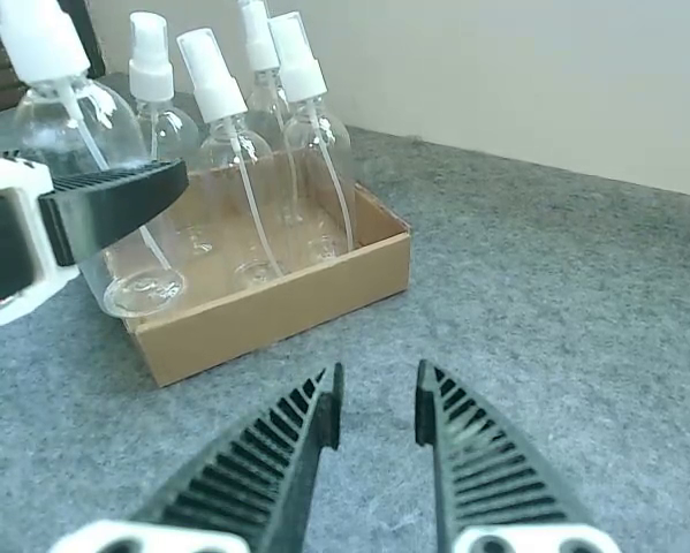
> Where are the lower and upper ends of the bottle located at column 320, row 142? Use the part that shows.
column 352, row 254 and column 283, row 14
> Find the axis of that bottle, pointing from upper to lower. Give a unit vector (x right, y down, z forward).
x=0.24, y=0.77, z=0.59
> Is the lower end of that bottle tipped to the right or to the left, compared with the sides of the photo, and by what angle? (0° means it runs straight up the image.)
To the right by 16°.
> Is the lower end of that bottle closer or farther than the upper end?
Farther.
